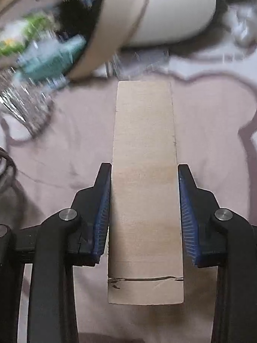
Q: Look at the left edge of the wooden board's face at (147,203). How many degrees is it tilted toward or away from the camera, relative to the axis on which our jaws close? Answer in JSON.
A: {"direction": "away", "degrees": 1}
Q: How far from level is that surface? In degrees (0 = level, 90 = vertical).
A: 16 degrees
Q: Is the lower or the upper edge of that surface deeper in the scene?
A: upper
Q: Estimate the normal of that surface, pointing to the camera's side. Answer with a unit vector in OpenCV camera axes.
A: (-0.08, -0.35, -0.93)
